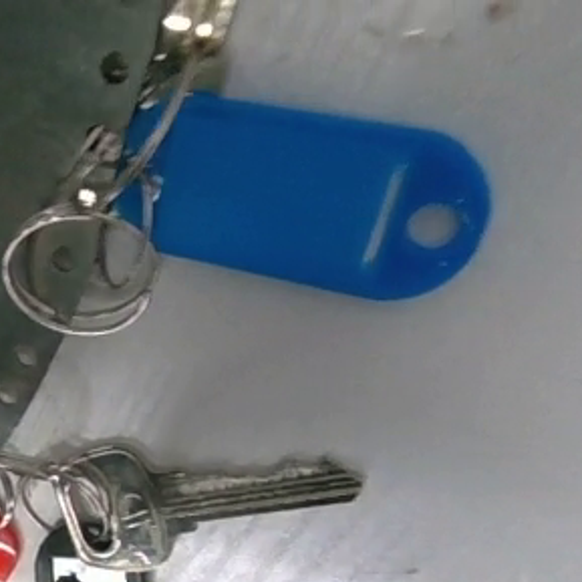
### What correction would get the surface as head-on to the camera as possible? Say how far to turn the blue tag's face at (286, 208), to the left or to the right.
turn it 6 deg right

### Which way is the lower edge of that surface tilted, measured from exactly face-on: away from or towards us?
away

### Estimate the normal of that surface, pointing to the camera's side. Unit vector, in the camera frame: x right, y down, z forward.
(-0.10, 0.32, -0.94)

